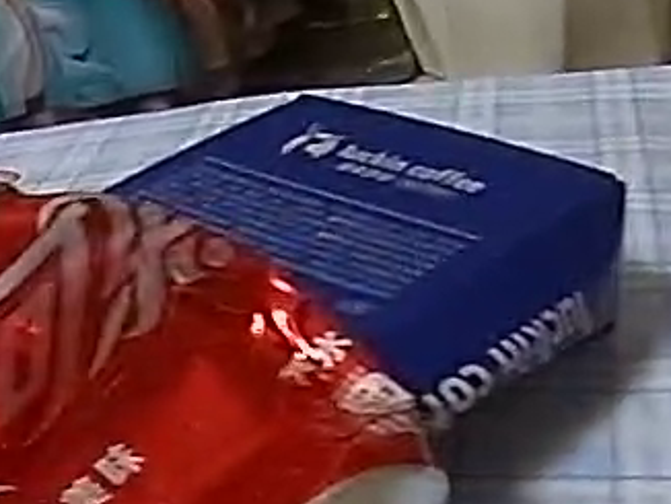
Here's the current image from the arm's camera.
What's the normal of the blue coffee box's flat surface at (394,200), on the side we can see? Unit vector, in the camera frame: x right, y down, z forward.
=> (-0.17, -0.86, -0.48)
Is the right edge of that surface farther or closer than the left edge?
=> Closer.
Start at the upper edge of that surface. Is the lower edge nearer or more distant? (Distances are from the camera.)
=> Nearer.
